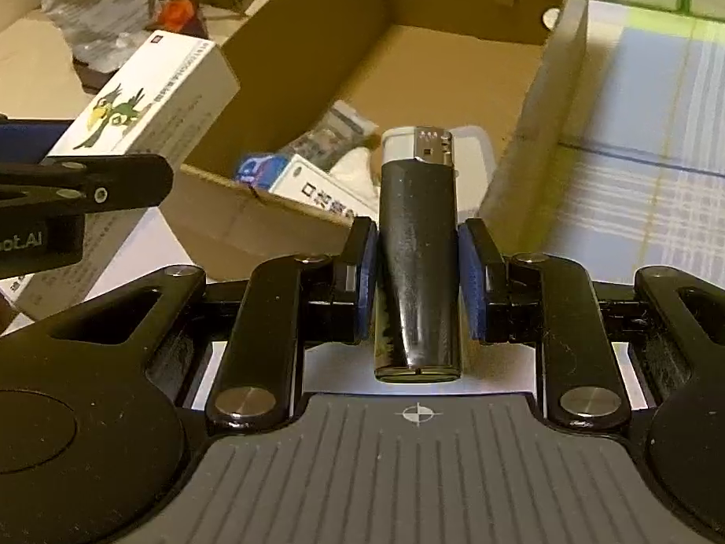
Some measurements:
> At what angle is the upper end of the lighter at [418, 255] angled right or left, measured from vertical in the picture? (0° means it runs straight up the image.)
0 deg.
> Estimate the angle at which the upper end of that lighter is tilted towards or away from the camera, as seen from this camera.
Away by 33 deg.
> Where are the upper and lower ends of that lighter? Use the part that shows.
[418, 126] and [419, 382]
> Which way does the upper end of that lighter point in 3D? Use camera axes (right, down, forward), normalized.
x=0.06, y=-0.87, z=0.49
